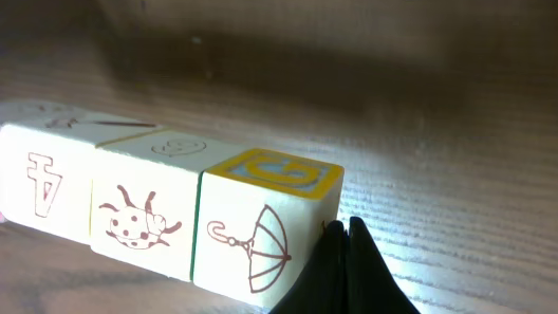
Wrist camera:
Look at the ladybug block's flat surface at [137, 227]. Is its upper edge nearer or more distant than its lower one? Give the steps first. Normal (right, down, forward): (-0.39, 0.22, -0.89)
Result: nearer
